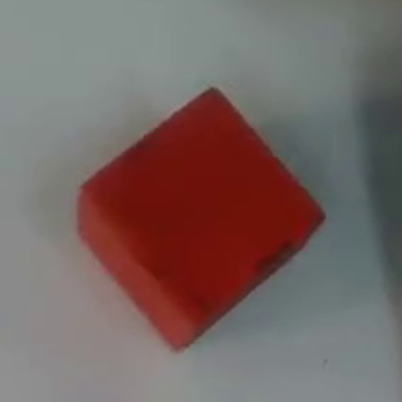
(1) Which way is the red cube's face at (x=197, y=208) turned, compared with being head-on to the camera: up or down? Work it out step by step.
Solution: Normal (right, down, forward): [0.09, -0.30, -0.95]
Result: Up.
